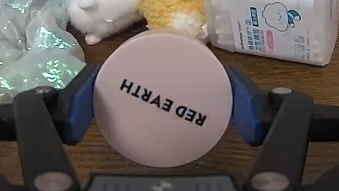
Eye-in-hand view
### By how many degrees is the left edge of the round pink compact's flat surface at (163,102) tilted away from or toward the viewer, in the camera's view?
7° away from the viewer

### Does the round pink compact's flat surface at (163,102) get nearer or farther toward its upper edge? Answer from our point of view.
Nearer

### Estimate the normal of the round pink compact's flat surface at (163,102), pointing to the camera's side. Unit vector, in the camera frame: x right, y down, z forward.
x=-0.11, y=0.22, z=-0.97

